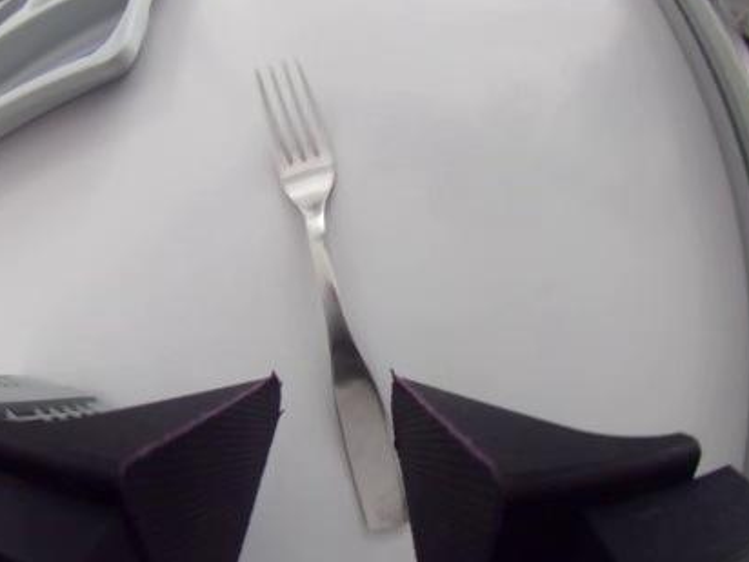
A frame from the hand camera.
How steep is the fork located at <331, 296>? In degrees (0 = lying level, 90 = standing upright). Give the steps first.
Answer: Ends: upper <282, 63>; lower <386, 529>
Axis, lower to upper (right, down, forward): (-0.23, -0.96, 0.17)
Up: (-0.11, -0.15, -0.98)
Result: 0 degrees
